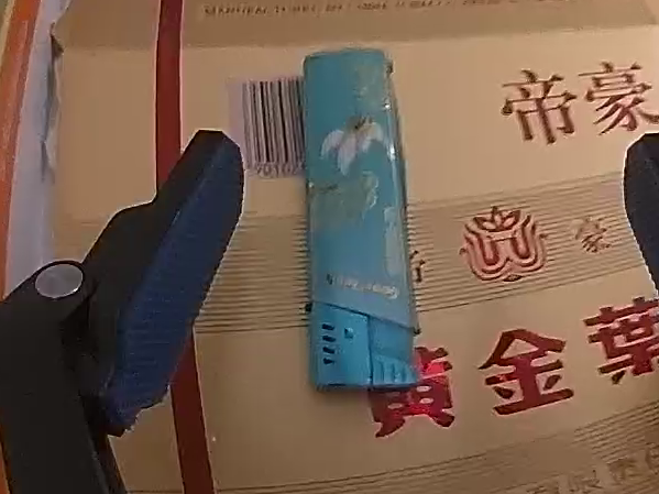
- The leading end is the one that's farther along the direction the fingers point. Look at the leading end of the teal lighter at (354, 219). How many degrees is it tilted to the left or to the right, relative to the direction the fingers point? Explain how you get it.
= Ends: upper (347, 49); lower (366, 388)
Axis, lower to upper (right, down, forward): [-0.03, -0.96, 0.28]
Fingers: [0.13, -0.63, 0.76]
Result: 7 deg to the left
